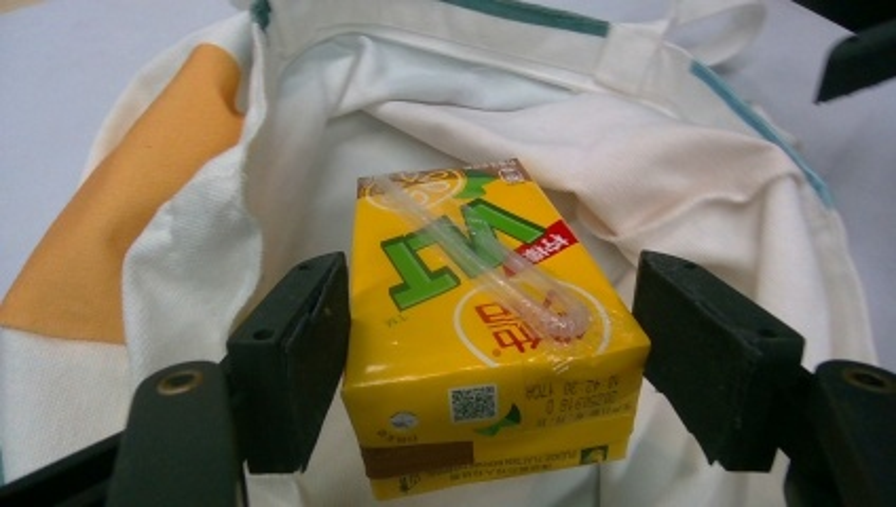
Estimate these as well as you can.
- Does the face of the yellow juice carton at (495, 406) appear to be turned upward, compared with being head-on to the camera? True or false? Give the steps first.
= Normal (right, down, forward): (0.15, 0.40, -0.90)
Result: false
